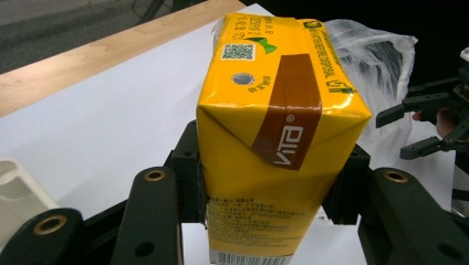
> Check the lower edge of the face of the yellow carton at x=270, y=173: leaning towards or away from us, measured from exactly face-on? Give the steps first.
Normal (right, down, forward): [-0.05, 0.59, -0.80]
Result: Away
